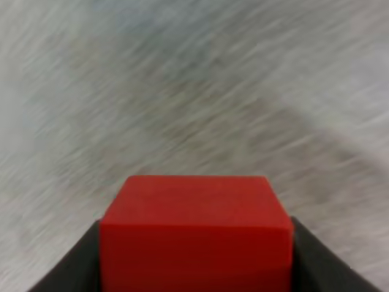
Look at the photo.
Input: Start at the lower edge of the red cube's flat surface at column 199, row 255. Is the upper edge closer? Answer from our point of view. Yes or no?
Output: Yes
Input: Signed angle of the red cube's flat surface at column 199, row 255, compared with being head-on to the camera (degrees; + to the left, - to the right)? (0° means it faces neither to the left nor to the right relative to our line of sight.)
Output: -5
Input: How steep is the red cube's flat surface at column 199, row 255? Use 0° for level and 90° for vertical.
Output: 2°
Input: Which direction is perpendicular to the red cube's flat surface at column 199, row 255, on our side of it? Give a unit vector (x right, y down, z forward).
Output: x=0.08, y=0.13, z=-0.99
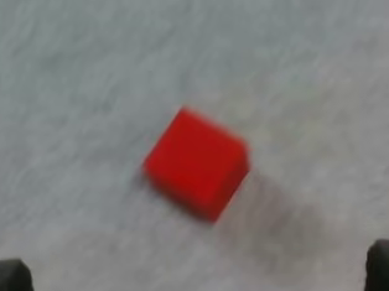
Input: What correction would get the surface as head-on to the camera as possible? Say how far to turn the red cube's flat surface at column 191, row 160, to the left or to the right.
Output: Turn it 12° to the right
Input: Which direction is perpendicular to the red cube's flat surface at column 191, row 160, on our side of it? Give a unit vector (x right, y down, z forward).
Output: x=-0.19, y=-0.34, z=-0.92
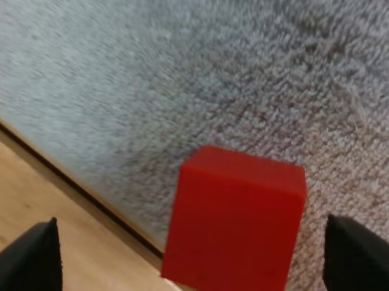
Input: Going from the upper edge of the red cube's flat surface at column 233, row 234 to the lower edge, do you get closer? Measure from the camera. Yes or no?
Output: No
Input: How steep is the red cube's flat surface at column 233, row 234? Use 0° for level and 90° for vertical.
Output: 2°
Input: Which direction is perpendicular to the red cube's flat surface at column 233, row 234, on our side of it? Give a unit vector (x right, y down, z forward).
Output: x=-0.24, y=0.16, z=-0.96
